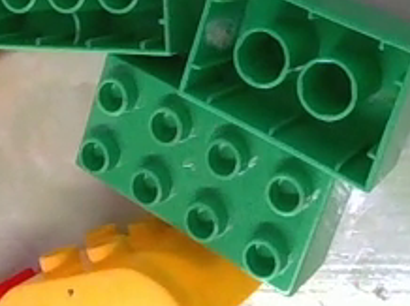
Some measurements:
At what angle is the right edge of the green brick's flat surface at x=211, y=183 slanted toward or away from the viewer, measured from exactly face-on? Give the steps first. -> Normal (right, down, forward): (-0.51, 0.24, -0.82)
Result: 32° toward.
